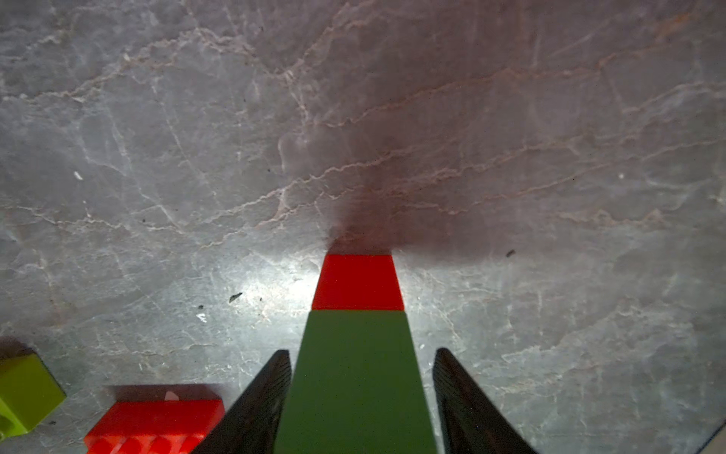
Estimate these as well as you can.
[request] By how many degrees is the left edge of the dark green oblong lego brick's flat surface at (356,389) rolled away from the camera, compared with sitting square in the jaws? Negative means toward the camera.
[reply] -1
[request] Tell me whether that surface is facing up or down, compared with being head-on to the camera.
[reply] up
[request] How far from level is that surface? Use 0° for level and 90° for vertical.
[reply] 80°
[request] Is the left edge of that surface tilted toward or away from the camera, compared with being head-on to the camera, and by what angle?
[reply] 1° toward
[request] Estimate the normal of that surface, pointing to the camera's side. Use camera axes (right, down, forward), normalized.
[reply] [0.03, -0.87, -0.49]
